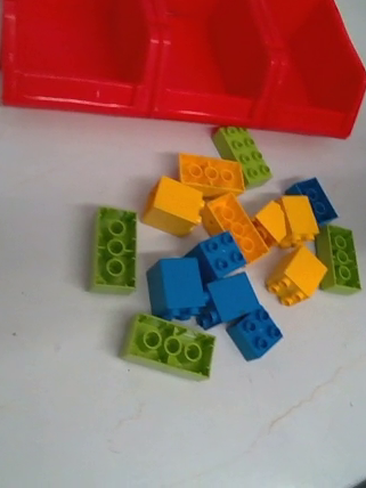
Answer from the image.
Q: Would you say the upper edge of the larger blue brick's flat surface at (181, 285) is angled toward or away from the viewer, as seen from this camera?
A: Away.
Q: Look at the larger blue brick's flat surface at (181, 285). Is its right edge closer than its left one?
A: No.
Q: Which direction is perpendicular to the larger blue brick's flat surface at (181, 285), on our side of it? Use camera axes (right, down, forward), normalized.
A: (0.37, -0.34, -0.86)
